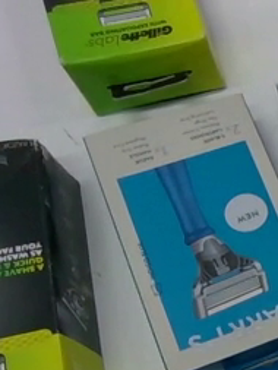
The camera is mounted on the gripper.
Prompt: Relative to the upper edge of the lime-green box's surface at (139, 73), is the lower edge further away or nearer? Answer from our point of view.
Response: further away

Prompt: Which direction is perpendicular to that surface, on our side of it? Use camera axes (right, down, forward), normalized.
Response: (0.11, 0.74, -0.66)

